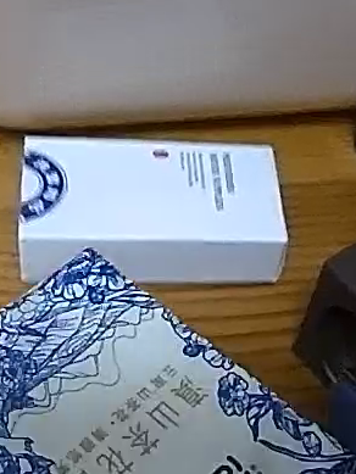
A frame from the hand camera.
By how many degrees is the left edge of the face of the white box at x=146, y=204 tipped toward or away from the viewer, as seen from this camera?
5 degrees toward the viewer
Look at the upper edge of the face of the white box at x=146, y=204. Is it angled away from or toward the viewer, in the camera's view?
Away from the viewer
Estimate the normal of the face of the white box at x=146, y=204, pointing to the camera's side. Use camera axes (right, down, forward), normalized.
x=0.09, y=-0.65, z=-0.75
